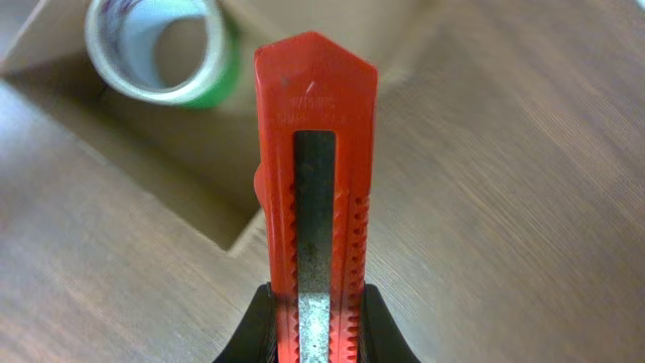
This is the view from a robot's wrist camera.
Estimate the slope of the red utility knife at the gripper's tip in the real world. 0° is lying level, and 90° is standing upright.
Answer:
15 deg
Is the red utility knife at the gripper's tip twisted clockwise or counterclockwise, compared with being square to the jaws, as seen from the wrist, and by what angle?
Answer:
1 deg CW
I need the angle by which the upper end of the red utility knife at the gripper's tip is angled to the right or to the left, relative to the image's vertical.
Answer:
1 deg right
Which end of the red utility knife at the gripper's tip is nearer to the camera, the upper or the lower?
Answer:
upper
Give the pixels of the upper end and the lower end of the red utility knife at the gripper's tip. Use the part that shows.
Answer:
(319, 32) and (313, 362)
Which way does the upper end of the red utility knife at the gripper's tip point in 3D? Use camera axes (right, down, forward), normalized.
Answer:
[0.02, -0.93, -0.37]
